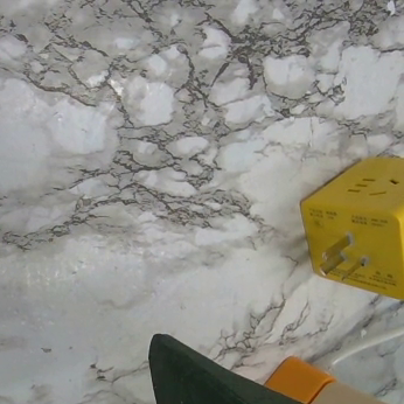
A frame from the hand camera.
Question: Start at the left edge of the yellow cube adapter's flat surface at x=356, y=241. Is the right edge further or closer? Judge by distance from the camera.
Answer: Closer

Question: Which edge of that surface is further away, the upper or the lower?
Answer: The lower edge

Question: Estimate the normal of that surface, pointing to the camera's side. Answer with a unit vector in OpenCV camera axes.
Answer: x=-0.71, y=0.48, z=-0.52

